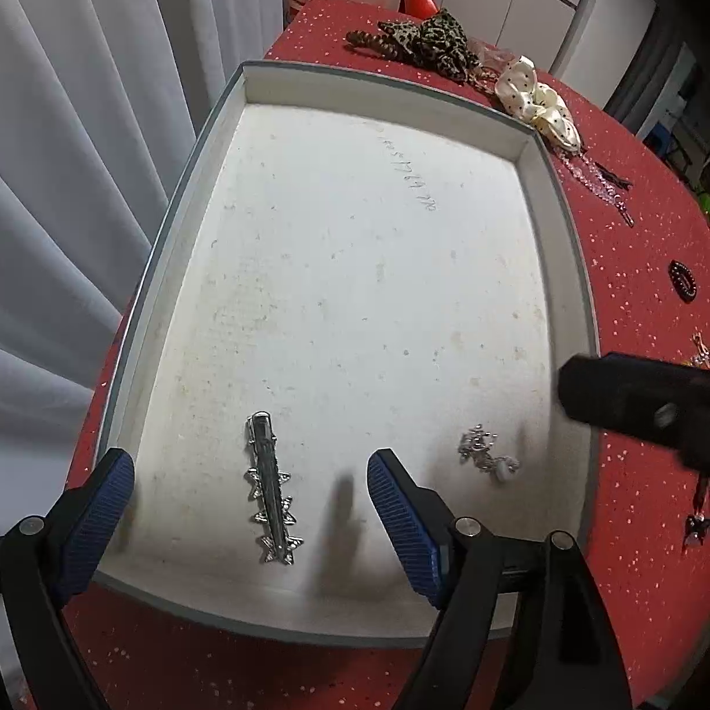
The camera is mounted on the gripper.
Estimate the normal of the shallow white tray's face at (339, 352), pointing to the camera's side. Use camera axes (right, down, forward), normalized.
[0.19, -0.27, -0.94]
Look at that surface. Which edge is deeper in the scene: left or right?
right
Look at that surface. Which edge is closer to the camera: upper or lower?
lower
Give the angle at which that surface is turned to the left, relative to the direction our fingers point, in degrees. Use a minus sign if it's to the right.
7
